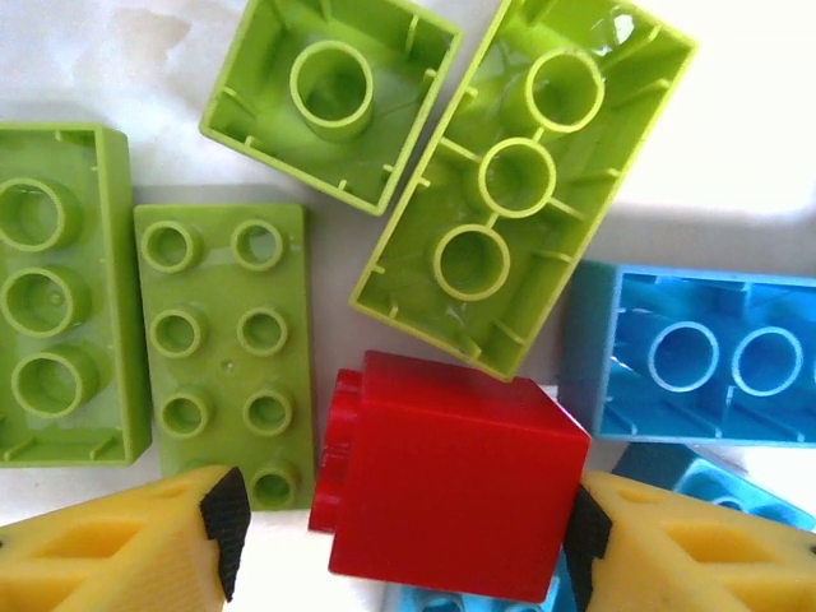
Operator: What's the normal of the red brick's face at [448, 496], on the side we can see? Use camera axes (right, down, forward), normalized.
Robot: [0.06, 0.18, -0.98]
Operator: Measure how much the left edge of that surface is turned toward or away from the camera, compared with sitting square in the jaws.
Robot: toward by 3 deg
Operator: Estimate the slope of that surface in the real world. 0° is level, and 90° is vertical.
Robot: 1 deg
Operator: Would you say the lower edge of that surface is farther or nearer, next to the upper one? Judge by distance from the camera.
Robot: farther
